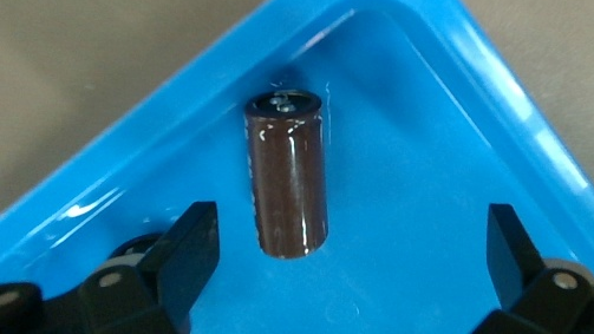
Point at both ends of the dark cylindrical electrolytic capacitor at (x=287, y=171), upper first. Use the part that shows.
(x=280, y=91) and (x=296, y=257)

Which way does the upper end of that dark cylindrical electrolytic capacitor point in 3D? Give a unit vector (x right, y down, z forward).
(-0.09, -0.86, -0.51)

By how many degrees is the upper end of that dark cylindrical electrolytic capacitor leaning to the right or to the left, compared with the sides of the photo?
To the left by 6°.

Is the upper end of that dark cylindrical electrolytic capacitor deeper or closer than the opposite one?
Closer.

